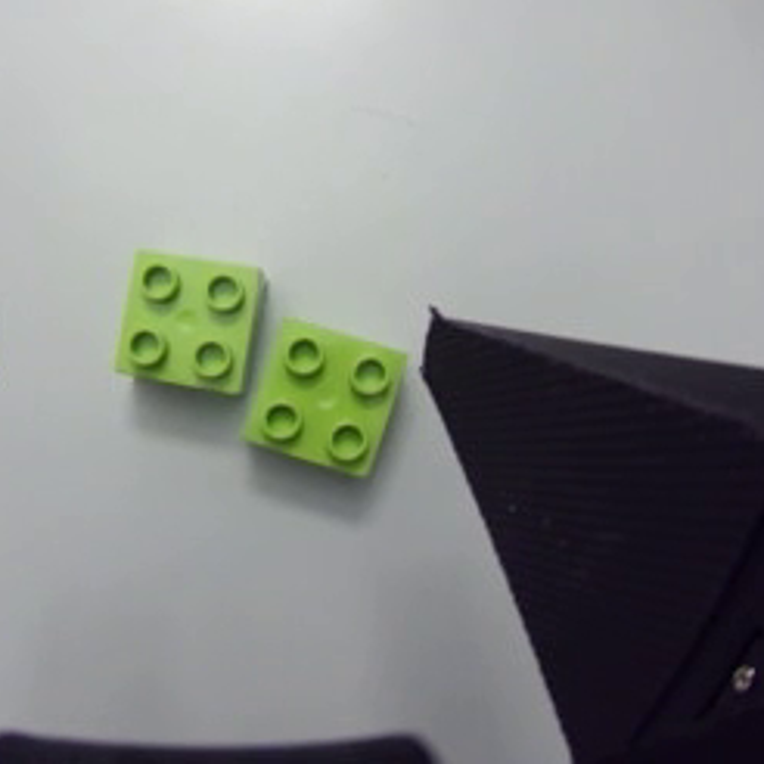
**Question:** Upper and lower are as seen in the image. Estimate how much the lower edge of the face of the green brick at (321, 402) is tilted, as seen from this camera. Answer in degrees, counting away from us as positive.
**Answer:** 3

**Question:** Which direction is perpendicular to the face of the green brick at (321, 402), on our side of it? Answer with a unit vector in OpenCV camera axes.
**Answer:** (0.14, 0.03, -0.99)

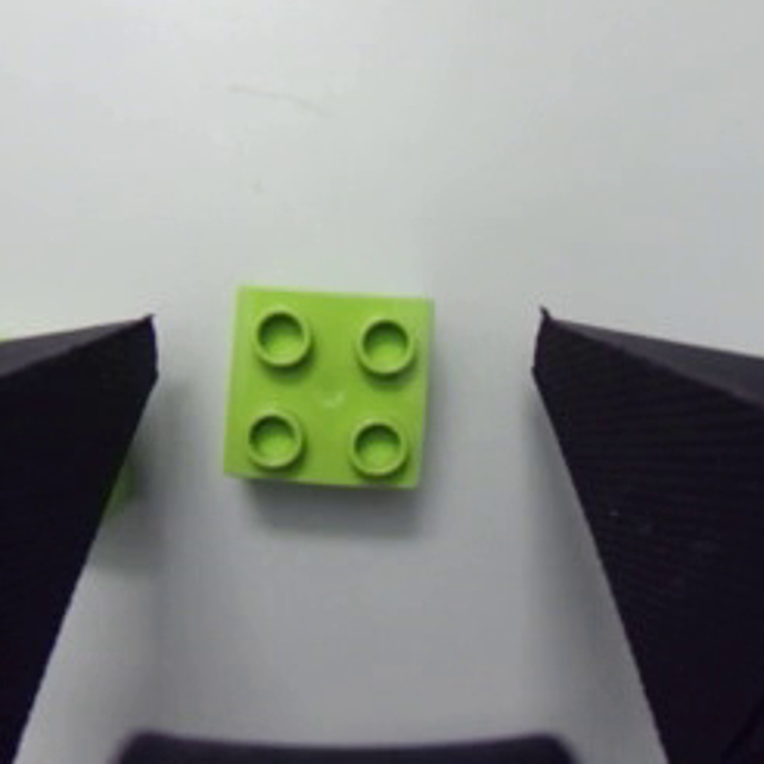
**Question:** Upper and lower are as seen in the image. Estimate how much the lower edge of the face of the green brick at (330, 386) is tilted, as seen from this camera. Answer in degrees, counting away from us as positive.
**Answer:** 4

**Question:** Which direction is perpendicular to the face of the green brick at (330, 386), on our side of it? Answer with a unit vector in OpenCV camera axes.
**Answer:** (0.07, 0.07, -0.99)

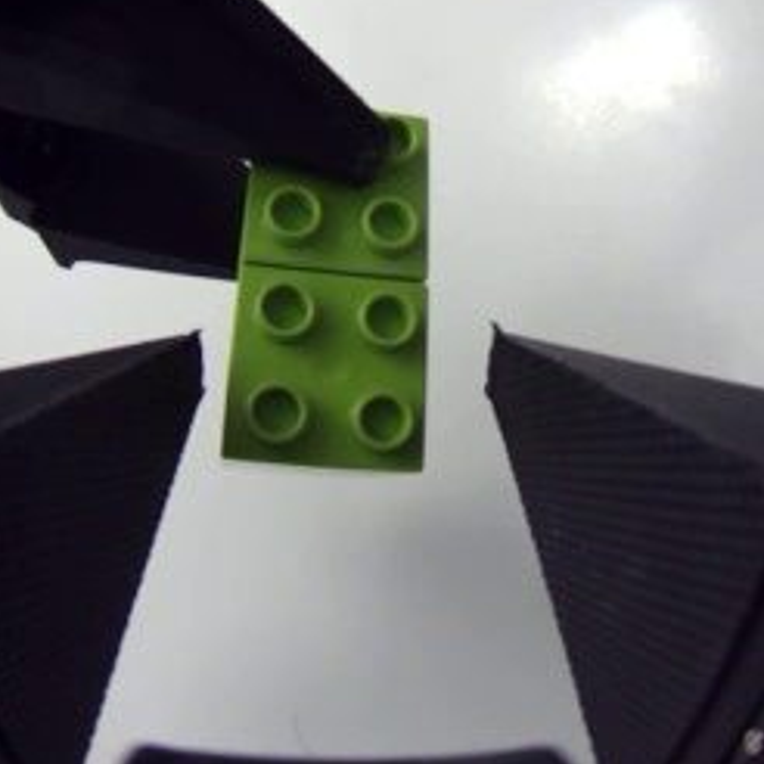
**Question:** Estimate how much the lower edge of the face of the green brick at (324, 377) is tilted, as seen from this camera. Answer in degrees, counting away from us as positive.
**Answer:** -6

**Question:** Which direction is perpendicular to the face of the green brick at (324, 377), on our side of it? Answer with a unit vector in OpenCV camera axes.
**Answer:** (0.11, -0.10, -0.99)

